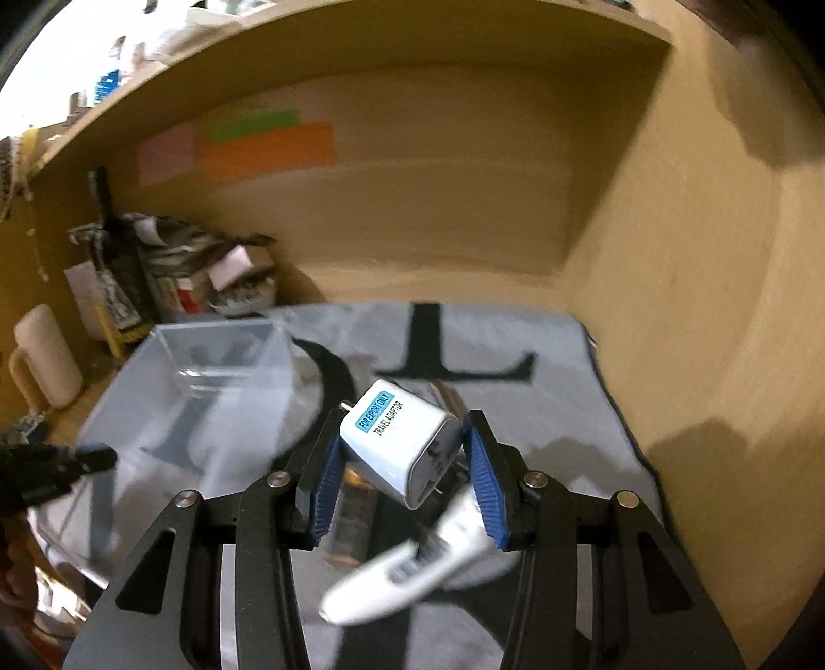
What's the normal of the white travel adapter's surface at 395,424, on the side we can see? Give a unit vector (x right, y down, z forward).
x=-0.09, y=-0.64, z=-0.76
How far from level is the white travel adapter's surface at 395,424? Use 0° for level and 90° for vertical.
17 degrees
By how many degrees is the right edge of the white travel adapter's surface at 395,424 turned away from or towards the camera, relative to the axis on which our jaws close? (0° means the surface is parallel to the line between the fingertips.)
7 degrees towards the camera
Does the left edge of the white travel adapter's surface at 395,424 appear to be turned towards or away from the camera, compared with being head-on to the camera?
away from the camera
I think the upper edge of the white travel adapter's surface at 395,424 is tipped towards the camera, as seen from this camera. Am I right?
no
